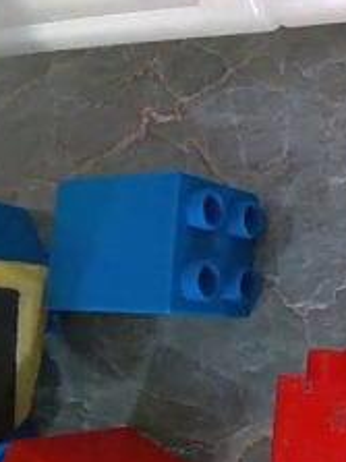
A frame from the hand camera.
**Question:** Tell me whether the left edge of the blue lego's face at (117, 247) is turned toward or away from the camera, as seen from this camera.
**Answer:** away

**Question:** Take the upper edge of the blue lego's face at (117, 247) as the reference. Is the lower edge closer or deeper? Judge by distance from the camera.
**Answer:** closer

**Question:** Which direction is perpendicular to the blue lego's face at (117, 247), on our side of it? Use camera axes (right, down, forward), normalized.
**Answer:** x=-0.63, y=-0.15, z=-0.76

